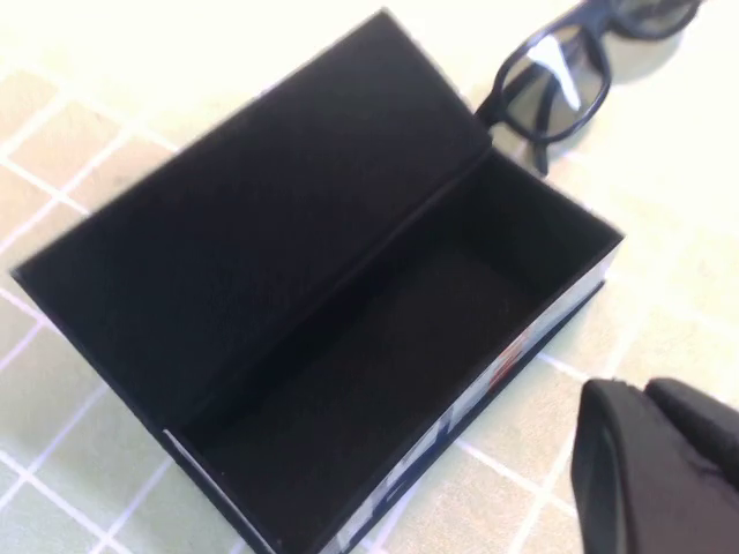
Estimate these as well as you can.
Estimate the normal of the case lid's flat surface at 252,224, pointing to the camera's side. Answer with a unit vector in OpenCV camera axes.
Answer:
[0.18, -0.26, -0.95]
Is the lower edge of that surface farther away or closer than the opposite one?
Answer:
closer
